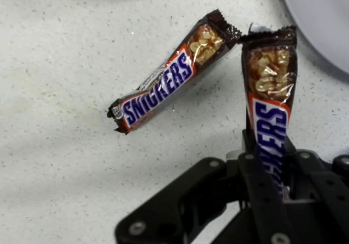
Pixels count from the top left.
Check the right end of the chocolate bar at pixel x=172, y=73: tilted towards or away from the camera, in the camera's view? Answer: towards
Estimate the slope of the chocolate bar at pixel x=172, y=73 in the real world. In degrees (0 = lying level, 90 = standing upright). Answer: 4 degrees
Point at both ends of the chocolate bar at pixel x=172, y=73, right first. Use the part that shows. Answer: x=230, y=19 and x=113, y=128
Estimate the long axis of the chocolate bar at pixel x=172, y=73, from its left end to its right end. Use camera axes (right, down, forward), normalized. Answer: x=0.70, y=-0.62, z=-0.35
